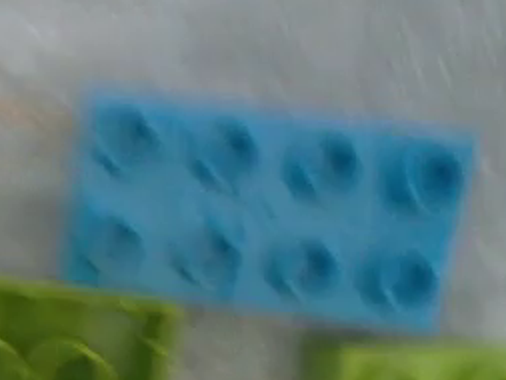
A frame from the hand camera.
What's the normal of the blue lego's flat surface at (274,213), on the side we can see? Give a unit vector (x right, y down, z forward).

x=0.26, y=-0.08, z=-0.96

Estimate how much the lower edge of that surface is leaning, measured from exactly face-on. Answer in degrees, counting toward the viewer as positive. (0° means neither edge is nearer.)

3

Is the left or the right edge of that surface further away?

right

